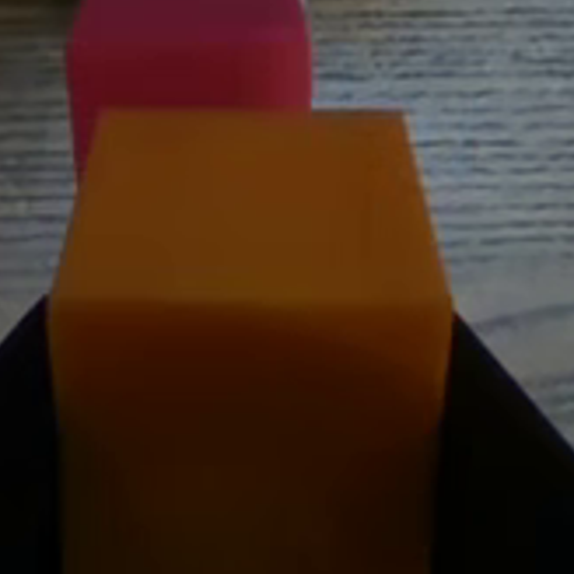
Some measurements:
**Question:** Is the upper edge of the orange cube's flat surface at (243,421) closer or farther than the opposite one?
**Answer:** Closer

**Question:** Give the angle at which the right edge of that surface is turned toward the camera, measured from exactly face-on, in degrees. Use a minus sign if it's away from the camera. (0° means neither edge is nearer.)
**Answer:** -1

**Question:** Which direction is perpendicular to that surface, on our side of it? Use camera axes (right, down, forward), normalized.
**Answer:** x=0.05, y=0.48, z=-0.88

